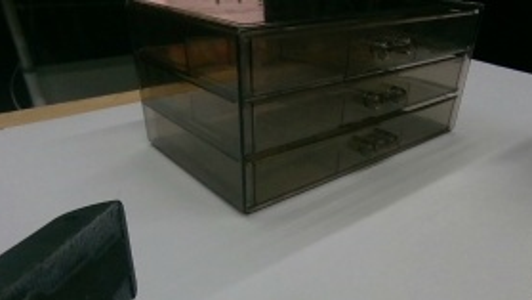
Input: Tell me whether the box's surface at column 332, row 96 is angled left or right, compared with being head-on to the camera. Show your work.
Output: Normal (right, down, forward): [0.60, 0.33, -0.73]
Result: Right
